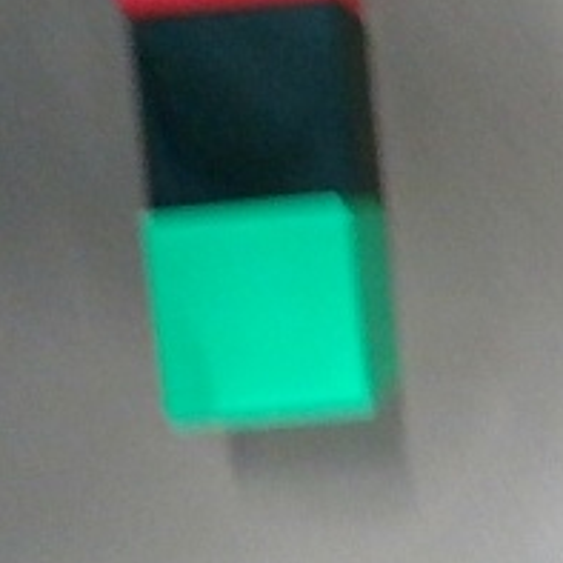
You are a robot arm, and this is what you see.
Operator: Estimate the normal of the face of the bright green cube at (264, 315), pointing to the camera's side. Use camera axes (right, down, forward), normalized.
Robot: x=-0.24, y=-0.04, z=-0.97
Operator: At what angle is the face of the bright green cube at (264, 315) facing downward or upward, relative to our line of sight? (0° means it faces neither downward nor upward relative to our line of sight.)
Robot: Upward by 1°.
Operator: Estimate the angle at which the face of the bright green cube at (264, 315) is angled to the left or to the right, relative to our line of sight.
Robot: To the left by 15°.
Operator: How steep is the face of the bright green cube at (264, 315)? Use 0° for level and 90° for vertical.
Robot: 6°.
